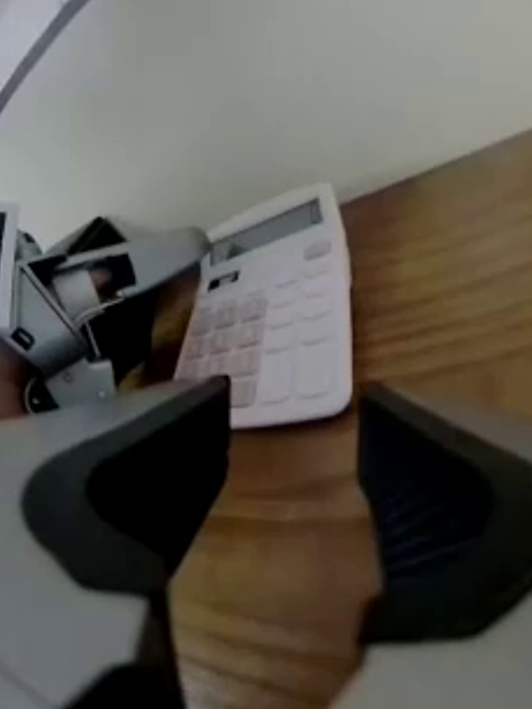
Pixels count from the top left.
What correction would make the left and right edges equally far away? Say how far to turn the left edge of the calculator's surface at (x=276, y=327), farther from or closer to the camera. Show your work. Normal (right, down, forward): x=-0.57, y=-0.35, z=-0.74
Result: Turn it 37 deg closer to the camera.
